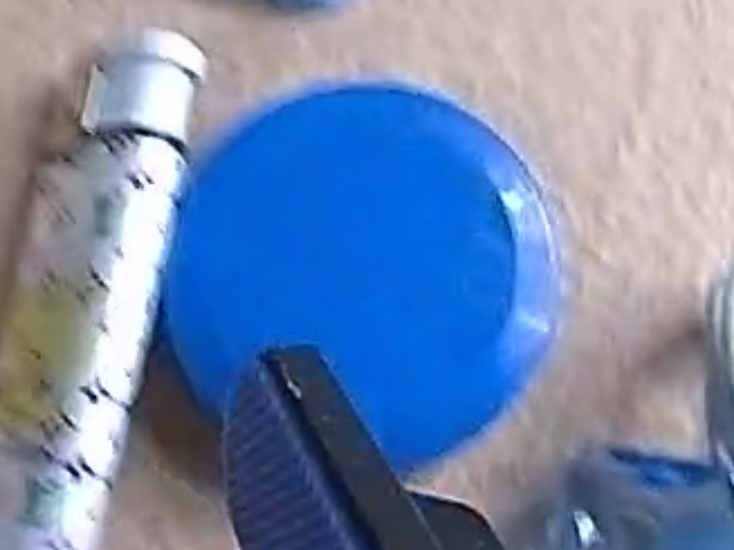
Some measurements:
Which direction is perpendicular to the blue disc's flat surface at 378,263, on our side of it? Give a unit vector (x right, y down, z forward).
(0.08, -0.21, -0.97)

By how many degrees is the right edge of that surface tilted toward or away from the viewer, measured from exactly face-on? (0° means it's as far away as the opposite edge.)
Away from the viewer by 5 degrees

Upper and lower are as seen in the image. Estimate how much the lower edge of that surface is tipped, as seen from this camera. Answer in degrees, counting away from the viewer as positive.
-13

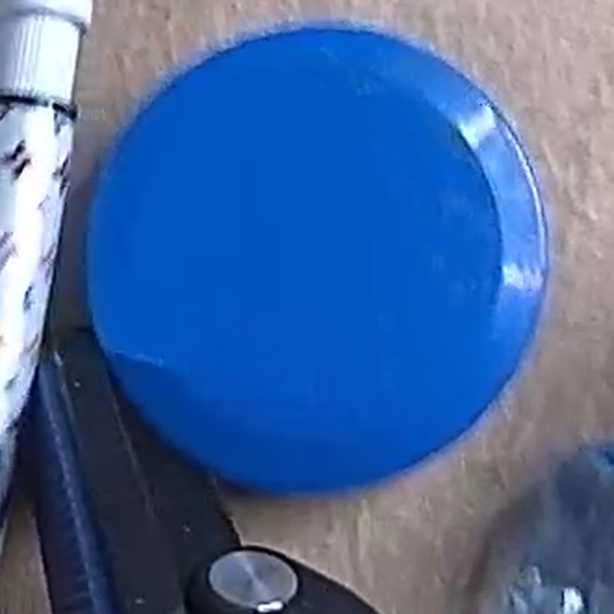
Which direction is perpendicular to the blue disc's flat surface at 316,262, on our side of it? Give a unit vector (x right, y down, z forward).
(0.06, -0.05, -1.00)

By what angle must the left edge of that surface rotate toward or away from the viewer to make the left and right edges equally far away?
Turn it away from the viewer by 4 degrees

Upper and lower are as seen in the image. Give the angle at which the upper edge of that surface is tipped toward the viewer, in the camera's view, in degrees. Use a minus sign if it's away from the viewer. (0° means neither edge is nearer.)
-5

